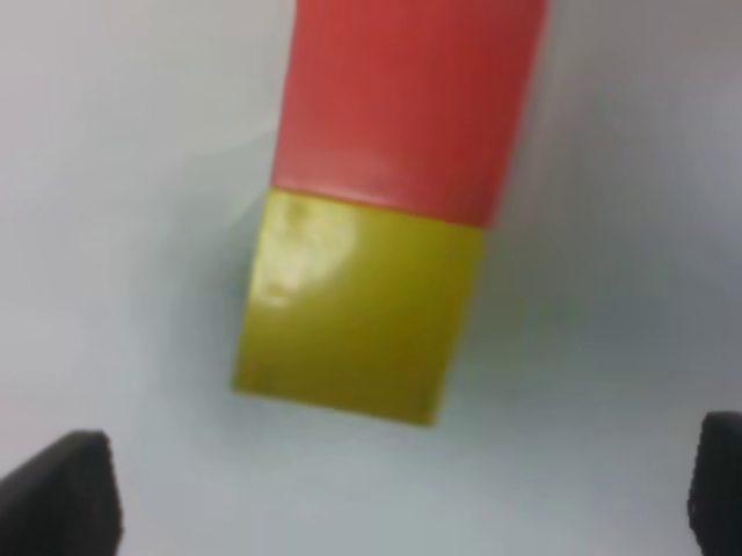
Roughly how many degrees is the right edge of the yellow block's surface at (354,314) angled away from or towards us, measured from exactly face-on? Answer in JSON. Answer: {"direction": "towards", "degrees": 6}
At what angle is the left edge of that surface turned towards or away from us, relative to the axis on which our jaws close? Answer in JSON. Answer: {"direction": "away", "degrees": 5}
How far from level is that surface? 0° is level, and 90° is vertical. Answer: 4 degrees
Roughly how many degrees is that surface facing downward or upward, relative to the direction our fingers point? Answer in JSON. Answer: {"direction": "up", "degrees": 15}
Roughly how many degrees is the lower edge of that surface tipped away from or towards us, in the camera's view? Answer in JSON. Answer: {"direction": "away", "degrees": 11}
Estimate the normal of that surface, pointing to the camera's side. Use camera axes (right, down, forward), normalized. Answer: [-0.08, 0.13, -0.99]
